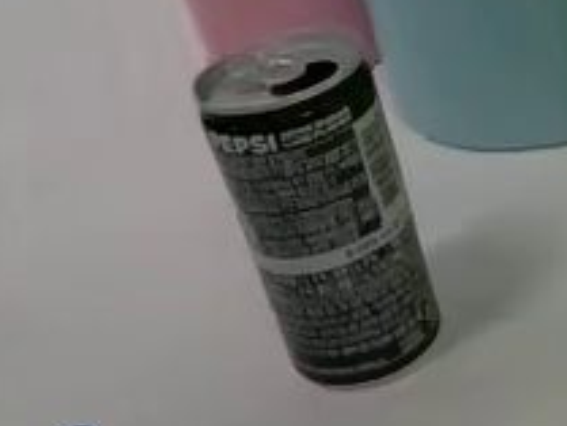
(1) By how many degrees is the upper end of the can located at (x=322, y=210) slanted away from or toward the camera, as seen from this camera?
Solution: 28° toward
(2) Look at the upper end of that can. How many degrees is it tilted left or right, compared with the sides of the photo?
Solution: 15° left
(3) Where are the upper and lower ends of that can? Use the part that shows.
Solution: (x=277, y=39) and (x=369, y=382)
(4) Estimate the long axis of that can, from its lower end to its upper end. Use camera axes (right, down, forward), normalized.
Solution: x=-0.25, y=-0.85, z=-0.46
